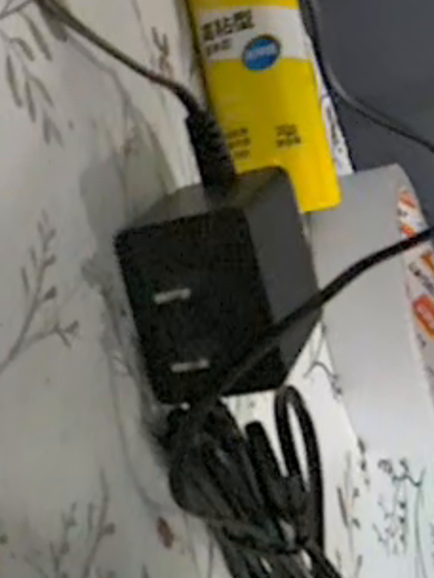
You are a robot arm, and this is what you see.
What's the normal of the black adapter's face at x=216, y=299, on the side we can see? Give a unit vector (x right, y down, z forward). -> [-0.12, 0.17, -0.98]
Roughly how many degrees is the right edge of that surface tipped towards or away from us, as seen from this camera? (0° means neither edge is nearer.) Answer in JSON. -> {"direction": "towards", "degrees": 7}
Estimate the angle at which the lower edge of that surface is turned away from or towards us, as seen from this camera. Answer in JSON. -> {"direction": "away", "degrees": 10}
